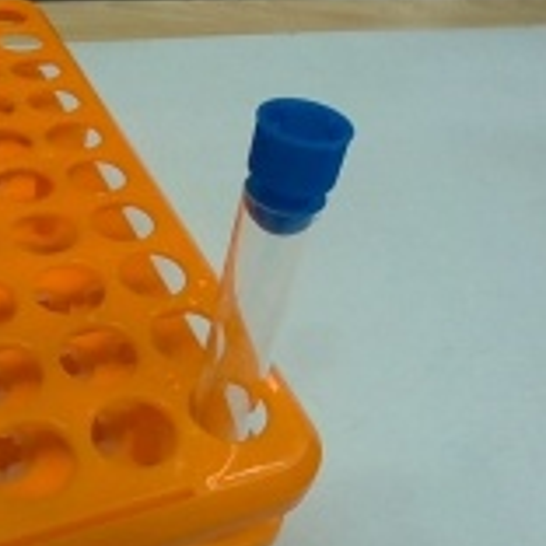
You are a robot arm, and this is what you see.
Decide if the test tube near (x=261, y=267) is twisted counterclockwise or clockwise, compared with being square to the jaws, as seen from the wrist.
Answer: clockwise
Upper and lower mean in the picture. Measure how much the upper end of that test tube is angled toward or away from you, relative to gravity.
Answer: toward me by 2 degrees
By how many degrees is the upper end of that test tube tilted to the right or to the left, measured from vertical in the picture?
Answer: to the right by 17 degrees
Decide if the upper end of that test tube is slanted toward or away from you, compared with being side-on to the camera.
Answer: toward me
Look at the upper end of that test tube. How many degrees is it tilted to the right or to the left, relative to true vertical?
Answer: 0 degrees
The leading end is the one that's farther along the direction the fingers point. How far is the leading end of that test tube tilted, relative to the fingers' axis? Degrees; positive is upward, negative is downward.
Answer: -67
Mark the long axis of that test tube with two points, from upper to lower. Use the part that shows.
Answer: (x=312, y=101) and (x=210, y=433)
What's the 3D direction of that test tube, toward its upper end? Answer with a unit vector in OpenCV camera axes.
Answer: [0.23, -0.72, -0.65]
